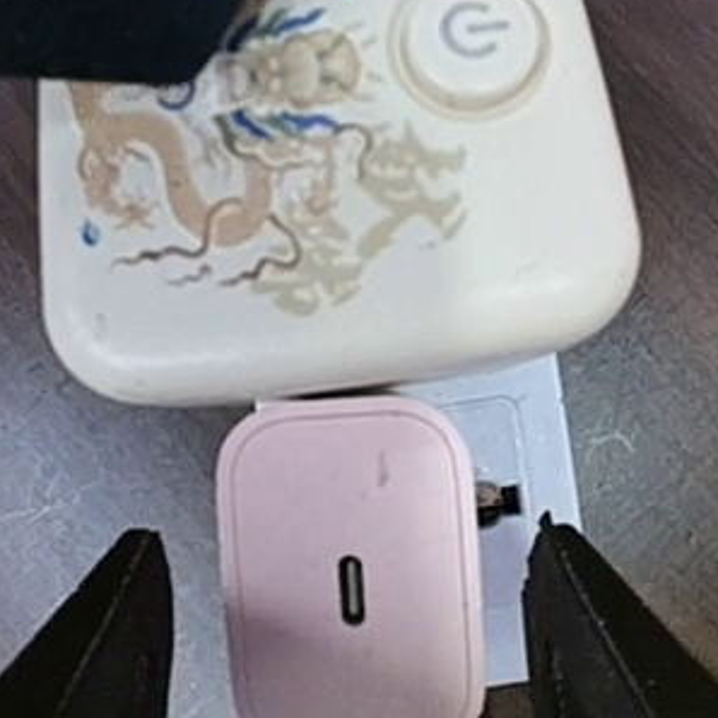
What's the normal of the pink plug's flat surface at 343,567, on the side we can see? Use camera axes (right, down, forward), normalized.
[-0.12, 0.03, -0.99]

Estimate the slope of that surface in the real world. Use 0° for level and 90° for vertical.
5 degrees.

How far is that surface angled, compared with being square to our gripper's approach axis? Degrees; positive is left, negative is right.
10

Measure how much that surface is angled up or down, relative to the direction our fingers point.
38 degrees up.

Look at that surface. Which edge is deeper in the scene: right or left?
The left edge.

